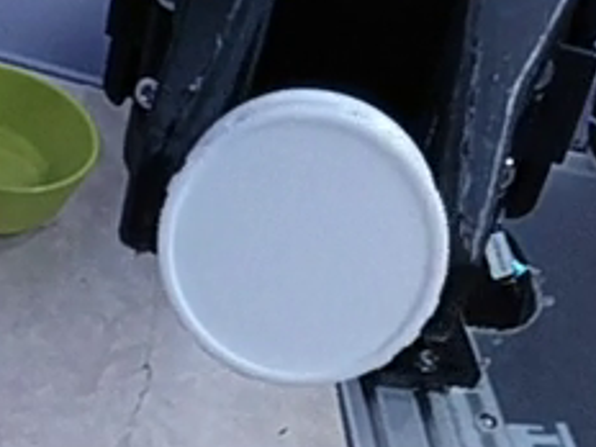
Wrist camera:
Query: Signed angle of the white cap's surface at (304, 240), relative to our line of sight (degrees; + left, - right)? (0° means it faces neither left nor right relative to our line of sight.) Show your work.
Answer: Normal (right, down, forward): (-0.05, 0.16, -0.99)
Result: 2
